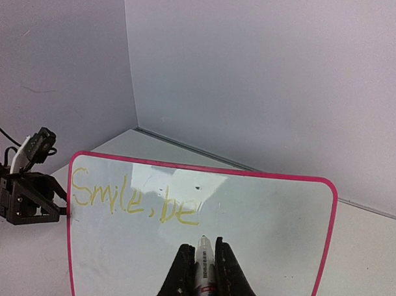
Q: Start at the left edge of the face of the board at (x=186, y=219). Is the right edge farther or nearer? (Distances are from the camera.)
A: nearer
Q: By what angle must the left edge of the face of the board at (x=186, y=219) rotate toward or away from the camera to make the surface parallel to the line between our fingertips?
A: turn it toward the camera by 10°
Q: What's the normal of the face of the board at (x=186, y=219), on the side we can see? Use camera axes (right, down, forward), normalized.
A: (-0.20, -0.02, -0.98)
